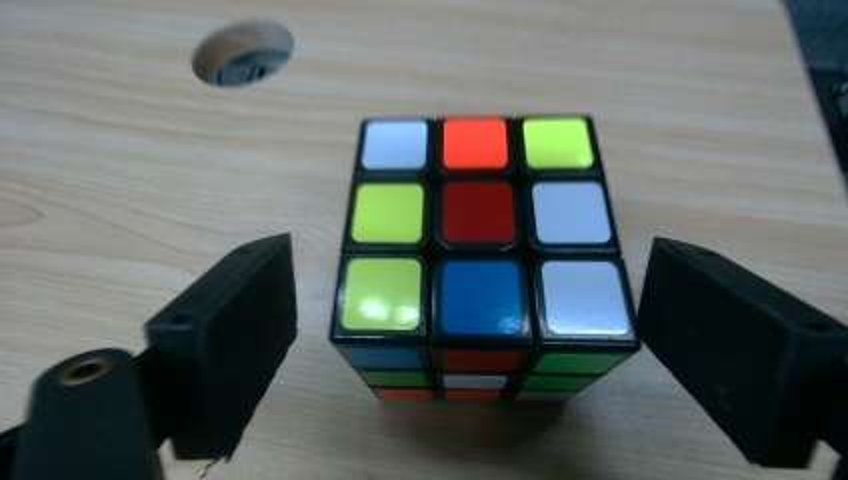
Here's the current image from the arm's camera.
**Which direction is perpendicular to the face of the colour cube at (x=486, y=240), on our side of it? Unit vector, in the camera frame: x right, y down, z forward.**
(-0.05, -0.47, -0.88)

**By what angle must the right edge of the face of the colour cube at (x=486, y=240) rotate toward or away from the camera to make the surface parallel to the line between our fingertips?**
Turn it 3° away from the camera.

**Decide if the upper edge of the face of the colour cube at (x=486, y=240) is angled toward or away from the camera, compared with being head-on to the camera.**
Away from the camera.

